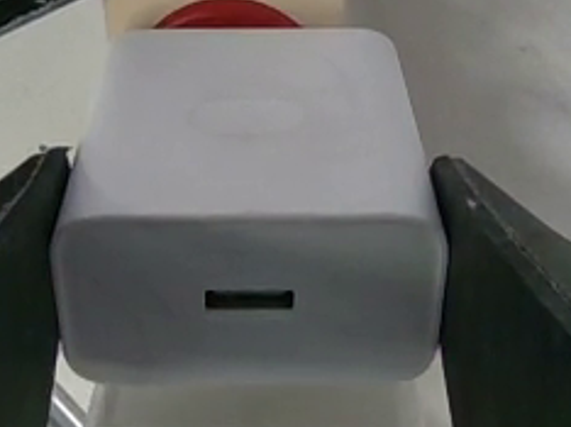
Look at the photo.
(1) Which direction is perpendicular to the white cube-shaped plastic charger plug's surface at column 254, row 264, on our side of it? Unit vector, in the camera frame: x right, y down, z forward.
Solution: x=0.02, y=0.47, z=-0.88
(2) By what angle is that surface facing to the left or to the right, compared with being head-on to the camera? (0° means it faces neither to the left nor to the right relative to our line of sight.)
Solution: 0°
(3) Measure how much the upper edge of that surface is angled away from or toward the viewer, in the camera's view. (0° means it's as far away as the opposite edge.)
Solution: toward the viewer by 31°
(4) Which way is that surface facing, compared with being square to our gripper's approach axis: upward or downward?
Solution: upward
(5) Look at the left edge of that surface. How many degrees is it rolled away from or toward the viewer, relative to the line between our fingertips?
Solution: 0°
